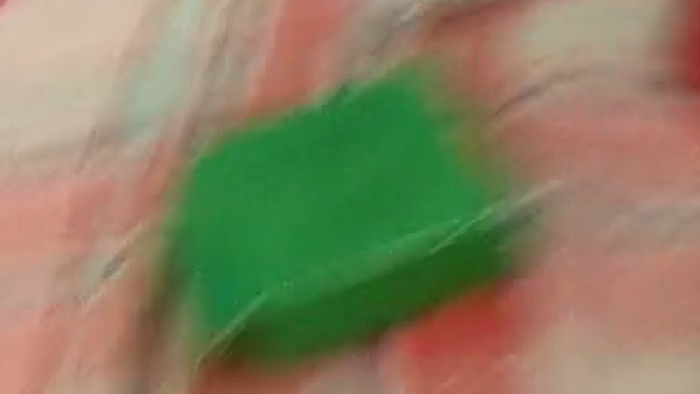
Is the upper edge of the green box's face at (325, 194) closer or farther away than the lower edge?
Farther away
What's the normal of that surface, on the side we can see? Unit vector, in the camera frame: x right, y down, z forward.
(-0.22, -0.72, -0.66)
